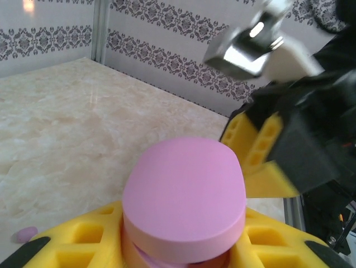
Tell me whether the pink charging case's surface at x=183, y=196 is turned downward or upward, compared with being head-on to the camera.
Upward
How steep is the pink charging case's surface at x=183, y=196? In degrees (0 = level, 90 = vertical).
16°
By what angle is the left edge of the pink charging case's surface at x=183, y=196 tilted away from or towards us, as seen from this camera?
Towards us by 1°
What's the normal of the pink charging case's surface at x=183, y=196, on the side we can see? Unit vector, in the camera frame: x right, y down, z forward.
[0.00, -0.84, -0.55]
